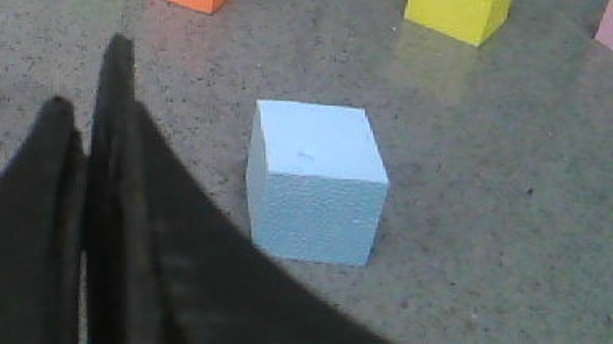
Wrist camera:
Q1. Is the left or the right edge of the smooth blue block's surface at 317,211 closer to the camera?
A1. left

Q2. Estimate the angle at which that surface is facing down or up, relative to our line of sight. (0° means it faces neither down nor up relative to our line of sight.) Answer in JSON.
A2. {"direction": "down", "degrees": 44}

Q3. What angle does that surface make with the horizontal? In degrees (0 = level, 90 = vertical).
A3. 89 degrees

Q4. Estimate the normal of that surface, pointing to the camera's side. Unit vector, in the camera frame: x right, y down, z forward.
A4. x=0.11, y=0.66, z=-0.74

